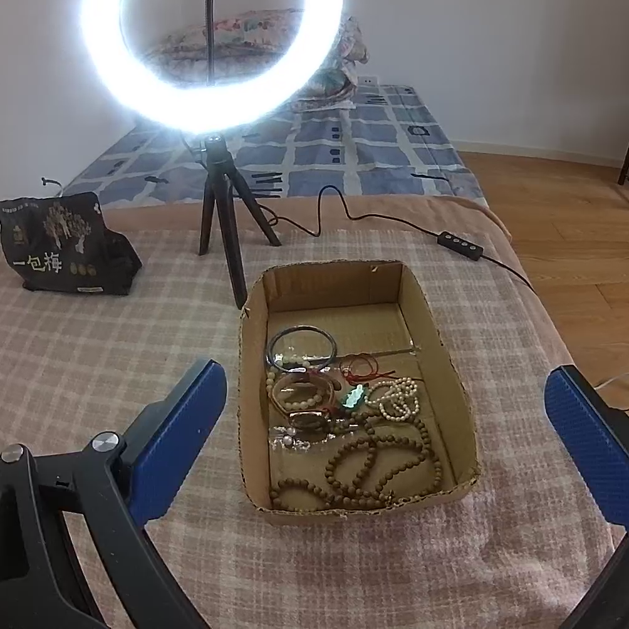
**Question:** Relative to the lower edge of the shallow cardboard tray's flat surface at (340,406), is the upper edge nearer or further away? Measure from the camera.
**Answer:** further away

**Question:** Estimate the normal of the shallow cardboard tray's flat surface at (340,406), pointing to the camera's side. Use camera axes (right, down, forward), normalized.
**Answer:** (-0.06, -0.70, -0.71)

